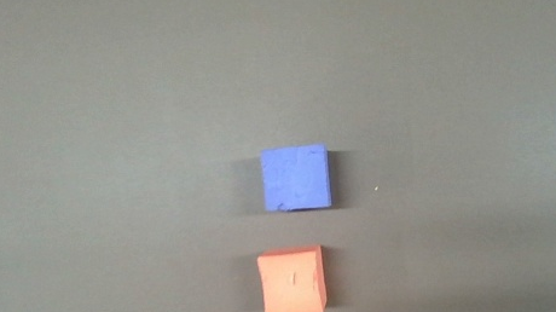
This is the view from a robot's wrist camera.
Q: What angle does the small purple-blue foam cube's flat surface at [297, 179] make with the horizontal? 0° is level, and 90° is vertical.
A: 4 degrees
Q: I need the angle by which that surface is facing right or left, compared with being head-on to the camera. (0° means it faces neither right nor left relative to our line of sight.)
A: Left by 3 degrees
